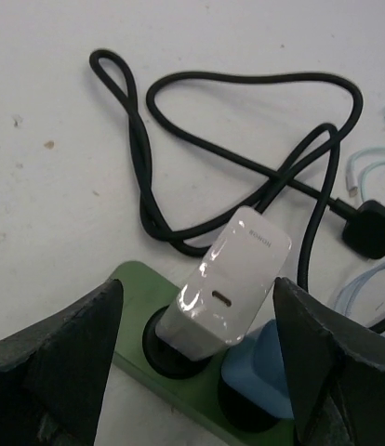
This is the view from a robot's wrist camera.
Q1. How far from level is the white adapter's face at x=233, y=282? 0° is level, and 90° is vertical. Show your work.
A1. Normal (right, down, forward): x=0.18, y=-0.39, z=-0.90
Up: x=0.22, y=-0.44, z=-0.87
Result: 4°

